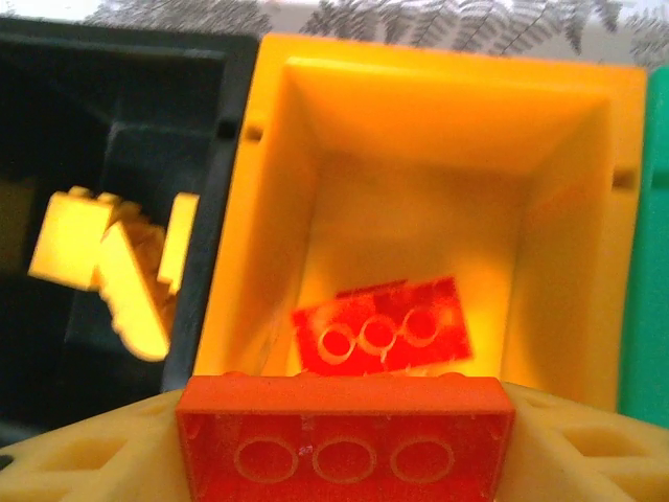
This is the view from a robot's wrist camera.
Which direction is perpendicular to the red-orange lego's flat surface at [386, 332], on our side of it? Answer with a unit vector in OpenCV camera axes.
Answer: [-0.14, -0.14, -0.98]
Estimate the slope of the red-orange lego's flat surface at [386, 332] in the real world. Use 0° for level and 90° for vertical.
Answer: 0°.
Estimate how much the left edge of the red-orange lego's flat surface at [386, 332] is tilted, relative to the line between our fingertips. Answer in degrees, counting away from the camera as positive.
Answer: 8
